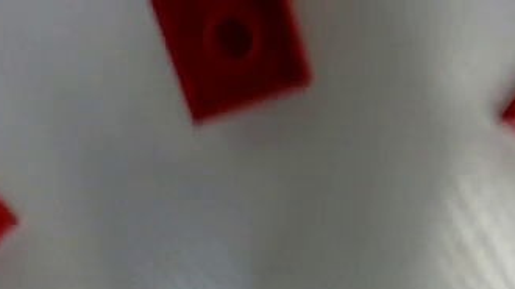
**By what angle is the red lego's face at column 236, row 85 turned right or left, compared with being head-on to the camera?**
Left by 11°.

